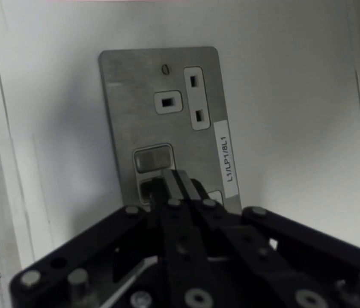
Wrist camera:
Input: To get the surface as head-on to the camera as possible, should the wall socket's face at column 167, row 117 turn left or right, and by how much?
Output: turn it 34° left
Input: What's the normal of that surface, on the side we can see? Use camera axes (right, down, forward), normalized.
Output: x=0.59, y=-0.03, z=-0.81
